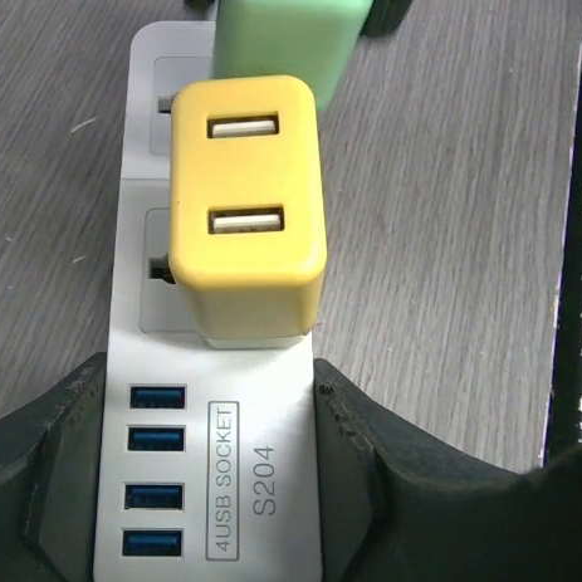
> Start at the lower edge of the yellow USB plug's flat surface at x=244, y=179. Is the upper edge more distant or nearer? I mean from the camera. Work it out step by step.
Normal (right, down, forward): x=0.07, y=-0.32, z=-0.94
Result: More distant.
